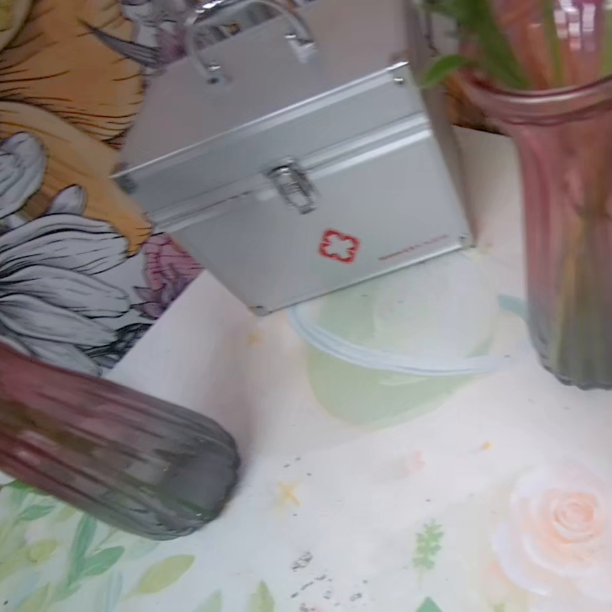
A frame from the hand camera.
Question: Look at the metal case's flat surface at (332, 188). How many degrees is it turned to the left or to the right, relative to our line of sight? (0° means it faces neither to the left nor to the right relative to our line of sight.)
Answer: 3° to the left.

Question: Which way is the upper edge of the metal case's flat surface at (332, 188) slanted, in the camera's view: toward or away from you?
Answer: Toward me.

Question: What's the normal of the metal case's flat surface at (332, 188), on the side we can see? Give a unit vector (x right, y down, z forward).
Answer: [-0.06, 0.74, -0.67]

